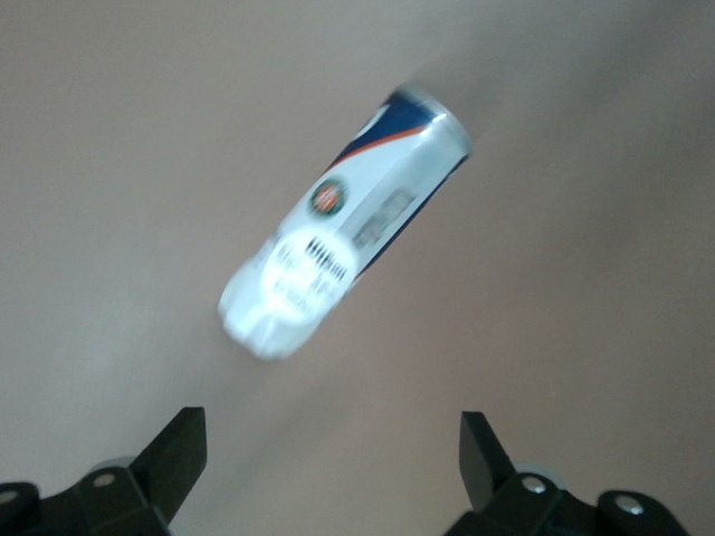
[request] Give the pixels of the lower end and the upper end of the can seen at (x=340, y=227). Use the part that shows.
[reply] (x=239, y=343) and (x=444, y=107)
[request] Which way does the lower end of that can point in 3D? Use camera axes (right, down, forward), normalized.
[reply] [-0.66, 0.74, 0.12]
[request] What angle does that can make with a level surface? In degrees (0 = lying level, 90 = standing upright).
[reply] 1 degree.
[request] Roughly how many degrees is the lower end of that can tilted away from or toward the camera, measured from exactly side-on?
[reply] 5 degrees away.
